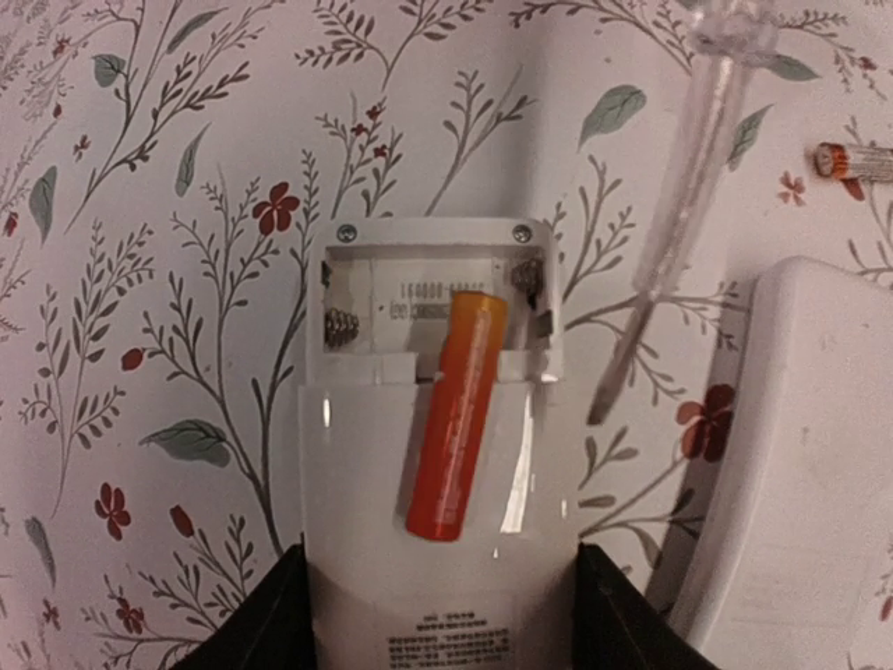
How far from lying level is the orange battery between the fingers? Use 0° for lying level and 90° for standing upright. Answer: 3°.
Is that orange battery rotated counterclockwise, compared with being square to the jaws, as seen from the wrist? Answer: No.
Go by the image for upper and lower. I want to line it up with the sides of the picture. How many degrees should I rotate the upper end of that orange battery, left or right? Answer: Turn it 12° left.
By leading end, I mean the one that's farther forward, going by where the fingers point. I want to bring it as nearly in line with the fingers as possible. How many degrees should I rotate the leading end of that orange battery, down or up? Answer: Turn it 55° down.
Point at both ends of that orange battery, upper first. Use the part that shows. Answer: (482, 293) and (430, 540)
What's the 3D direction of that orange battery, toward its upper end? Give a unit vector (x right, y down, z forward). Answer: (0.21, -0.97, 0.16)
